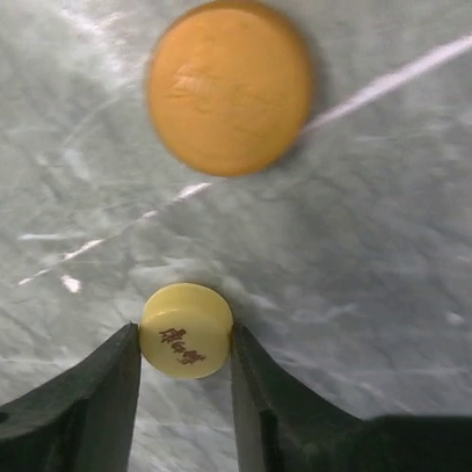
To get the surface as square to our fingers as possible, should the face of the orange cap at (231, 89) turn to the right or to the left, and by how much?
turn it right by 14°

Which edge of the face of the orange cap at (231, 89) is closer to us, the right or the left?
right

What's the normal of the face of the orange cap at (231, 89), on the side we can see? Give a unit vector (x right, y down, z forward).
[-0.17, 0.38, -0.91]

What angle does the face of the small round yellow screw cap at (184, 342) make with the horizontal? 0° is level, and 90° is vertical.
10°

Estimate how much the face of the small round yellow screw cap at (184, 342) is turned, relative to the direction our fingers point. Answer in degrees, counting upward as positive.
21

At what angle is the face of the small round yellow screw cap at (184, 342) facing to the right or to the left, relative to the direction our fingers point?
left by 2°

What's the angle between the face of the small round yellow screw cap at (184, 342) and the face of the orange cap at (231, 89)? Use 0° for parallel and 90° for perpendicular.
11°

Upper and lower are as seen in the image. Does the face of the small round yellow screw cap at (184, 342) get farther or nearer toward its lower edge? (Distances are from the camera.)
farther

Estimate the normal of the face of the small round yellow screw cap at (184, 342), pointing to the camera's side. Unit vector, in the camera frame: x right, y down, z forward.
[0.02, 0.41, -0.91]

